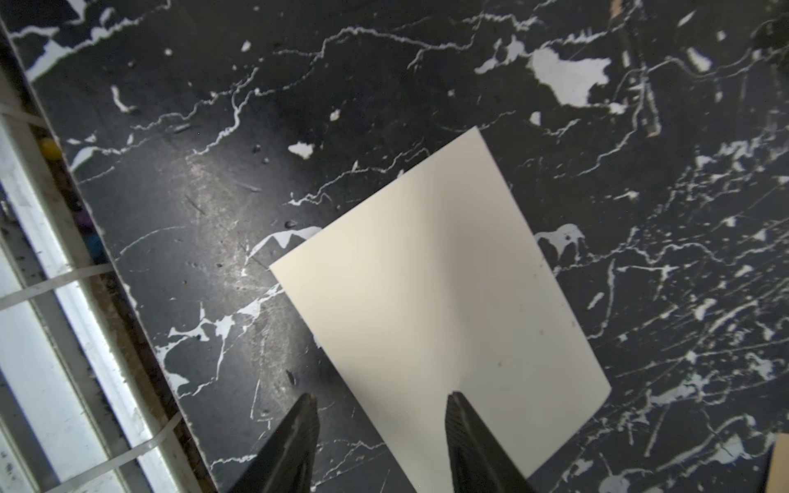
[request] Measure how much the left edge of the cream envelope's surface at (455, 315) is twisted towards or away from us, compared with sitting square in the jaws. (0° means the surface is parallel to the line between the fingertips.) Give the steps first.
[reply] Normal (right, down, forward): (0.19, 0.05, -0.98)
Line between the fingertips: (1.00, 0.01, 0.04)
Result: 9 deg towards.
